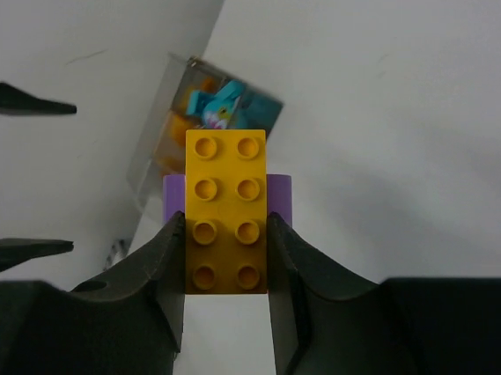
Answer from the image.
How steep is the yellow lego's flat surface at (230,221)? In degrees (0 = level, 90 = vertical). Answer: 52 deg
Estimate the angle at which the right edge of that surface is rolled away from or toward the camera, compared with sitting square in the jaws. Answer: 0 deg
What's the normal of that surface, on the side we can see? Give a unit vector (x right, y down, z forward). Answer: [0.06, -0.12, -0.99]
